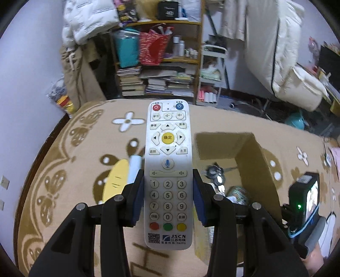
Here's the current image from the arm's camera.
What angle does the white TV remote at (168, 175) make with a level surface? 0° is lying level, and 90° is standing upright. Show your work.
Ends: lower (168, 250); upper (168, 99)
Axis, upper to lower (right, down, forward): [0.00, 0.96, -0.29]
Up: [-0.04, -0.66, -0.75]
Result: 24 degrees.
